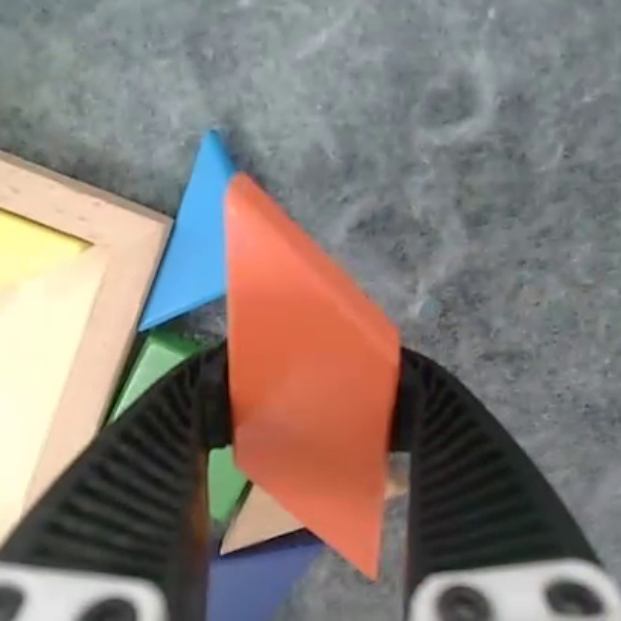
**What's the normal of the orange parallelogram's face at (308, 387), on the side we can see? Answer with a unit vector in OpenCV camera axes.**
[-0.16, 0.55, -0.82]

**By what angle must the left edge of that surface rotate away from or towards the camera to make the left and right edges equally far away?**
Turn it towards the camera by 12°.

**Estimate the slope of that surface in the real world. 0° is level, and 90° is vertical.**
19°.

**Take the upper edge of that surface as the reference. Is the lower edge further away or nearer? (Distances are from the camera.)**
Further away.

